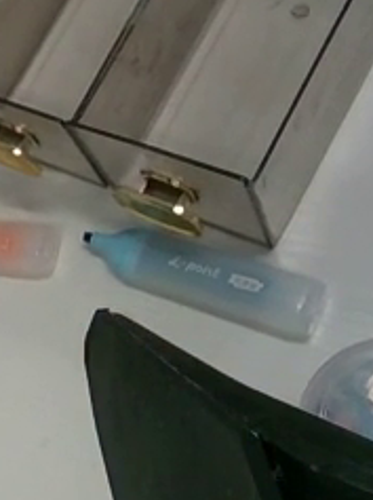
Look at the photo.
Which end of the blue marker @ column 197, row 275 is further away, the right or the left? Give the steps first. Ends: right column 320, row 317; left column 84, row 237
Axis, left to right (right, down, forward): [0.90, 0.30, -0.32]
Result: Left.
